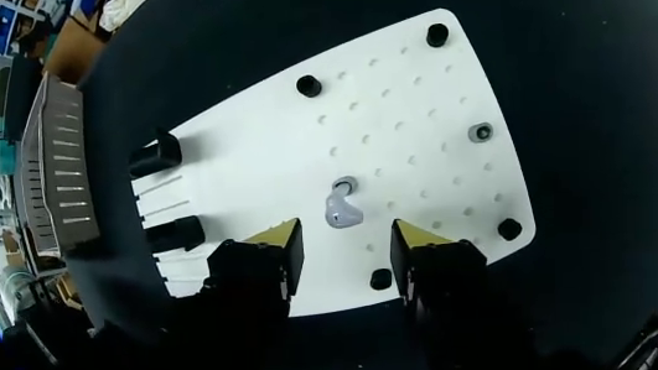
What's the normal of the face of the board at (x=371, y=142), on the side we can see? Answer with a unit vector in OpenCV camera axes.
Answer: x=-0.25, y=0.13, z=-0.96
